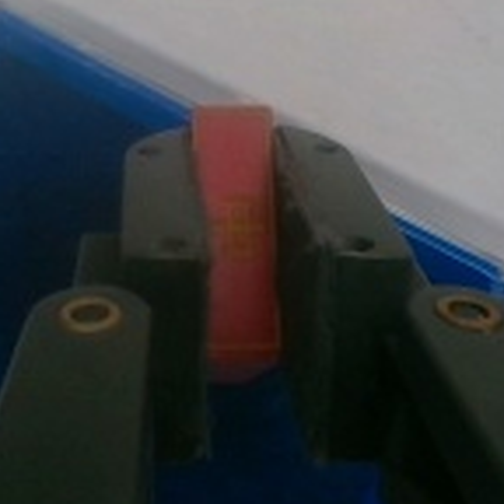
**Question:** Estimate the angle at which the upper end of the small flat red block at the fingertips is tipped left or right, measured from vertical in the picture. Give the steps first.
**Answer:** Ends: upper (x=232, y=104); lower (x=256, y=379)
Result: 5° left

